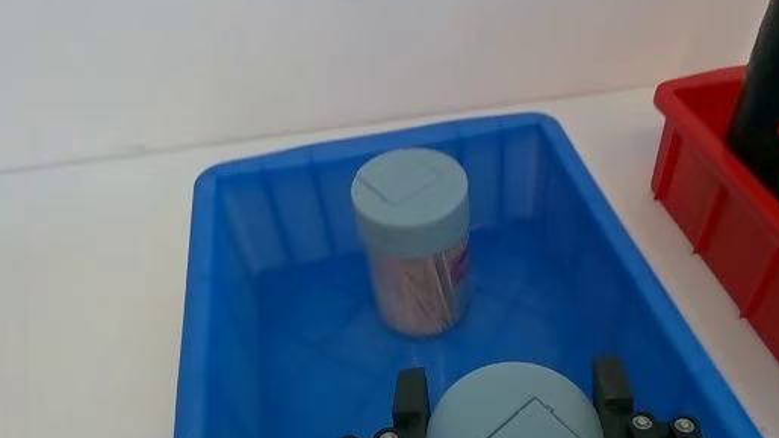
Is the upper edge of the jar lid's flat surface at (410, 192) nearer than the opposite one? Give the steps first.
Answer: Normal (right, down, forward): (-0.06, -0.69, -0.72)
Result: no
